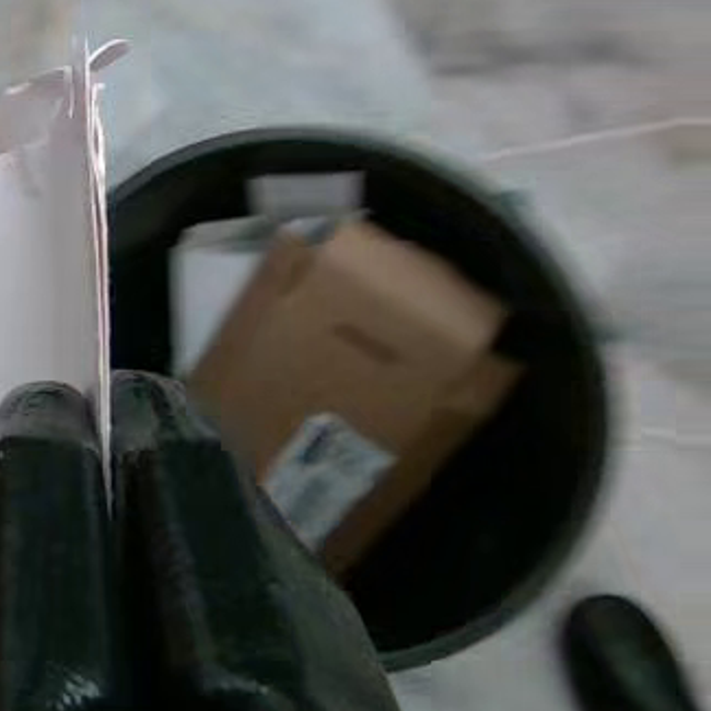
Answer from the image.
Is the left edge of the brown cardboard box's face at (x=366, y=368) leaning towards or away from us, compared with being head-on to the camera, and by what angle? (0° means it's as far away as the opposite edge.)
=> 13° away from us
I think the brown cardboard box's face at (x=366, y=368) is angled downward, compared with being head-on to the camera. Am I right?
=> yes
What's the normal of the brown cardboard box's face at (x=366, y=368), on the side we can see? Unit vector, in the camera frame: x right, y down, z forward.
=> (-0.21, 0.35, -0.91)
